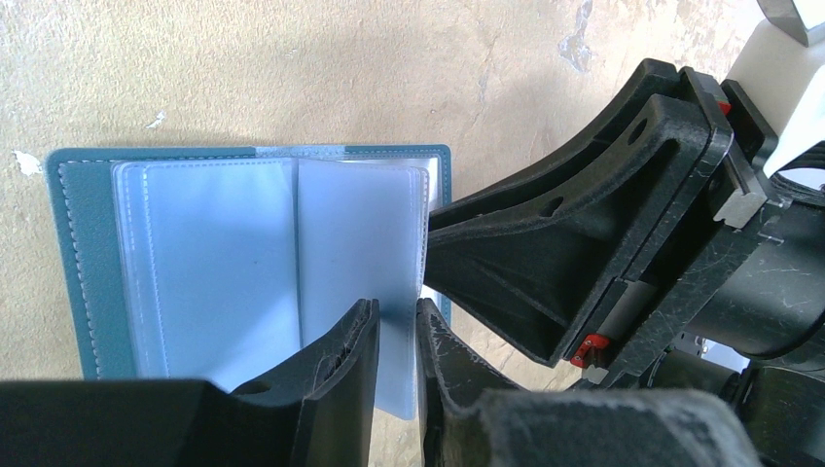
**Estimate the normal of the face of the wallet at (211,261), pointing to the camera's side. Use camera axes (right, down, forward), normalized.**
(0.76, 0.15, -0.63)

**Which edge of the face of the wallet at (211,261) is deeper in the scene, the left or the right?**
Right.

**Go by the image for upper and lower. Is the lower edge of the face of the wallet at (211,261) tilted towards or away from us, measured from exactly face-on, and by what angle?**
Away by 13°.

